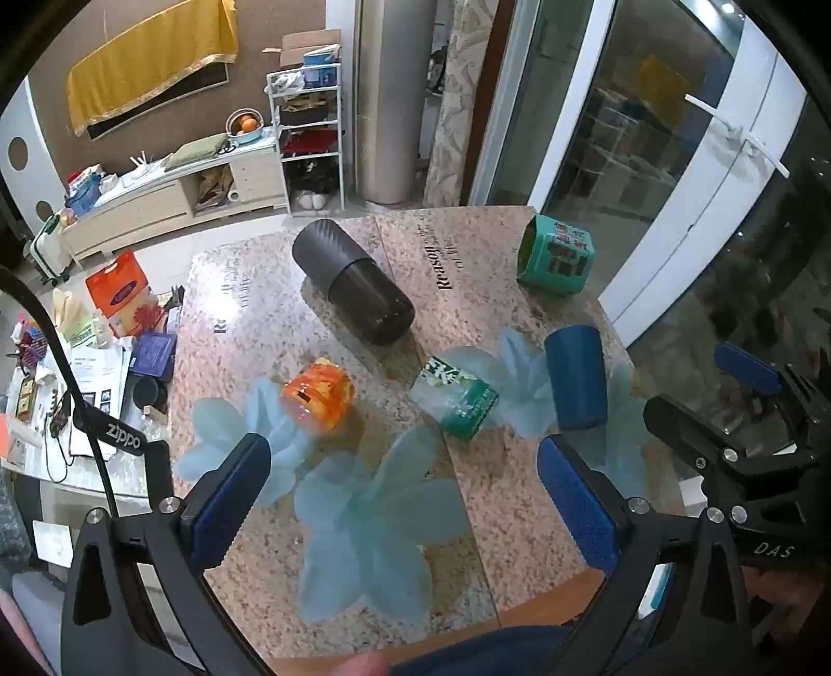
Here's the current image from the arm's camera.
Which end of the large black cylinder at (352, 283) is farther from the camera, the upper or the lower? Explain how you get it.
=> Ends: upper (304, 227); lower (400, 339)
Axis, lower to upper (right, down, forward): x=-0.64, y=-0.74, z=0.19
Result: upper
